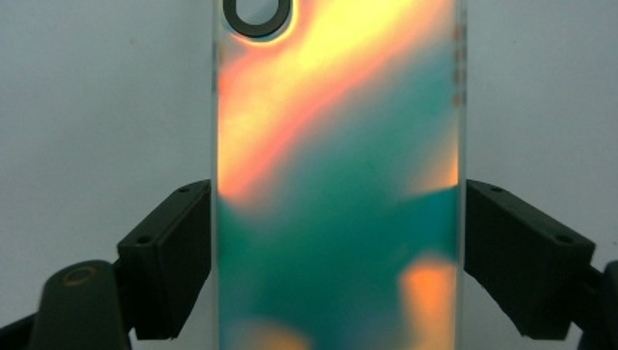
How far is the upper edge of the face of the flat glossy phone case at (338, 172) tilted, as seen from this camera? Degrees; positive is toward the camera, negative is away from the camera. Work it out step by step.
Normal (right, down, forward): x=0.01, y=0.01, z=-1.00
Result: 0
